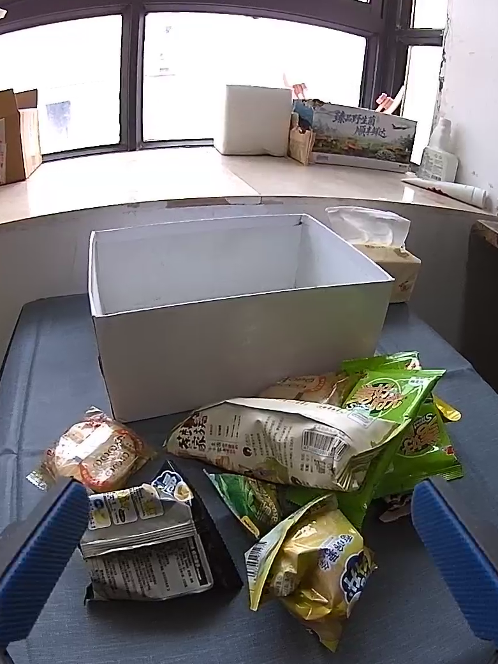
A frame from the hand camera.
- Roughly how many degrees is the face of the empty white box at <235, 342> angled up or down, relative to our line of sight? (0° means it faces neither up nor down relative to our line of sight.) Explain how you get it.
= Normal (right, down, forward): (0.34, 0.55, -0.76)
Result: 37° down
